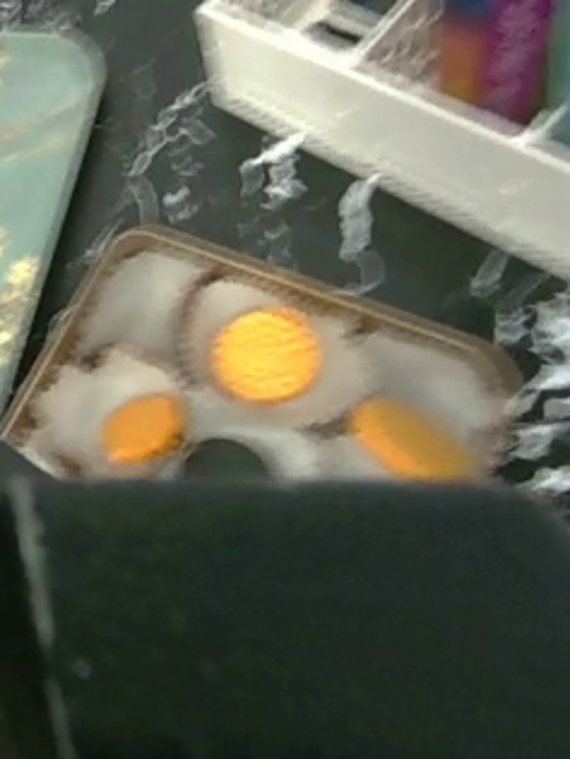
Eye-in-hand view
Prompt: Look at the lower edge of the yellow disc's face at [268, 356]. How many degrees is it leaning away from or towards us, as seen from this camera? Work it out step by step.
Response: Normal (right, down, forward): [-0.05, -0.31, -0.95]
Result: towards by 19 degrees

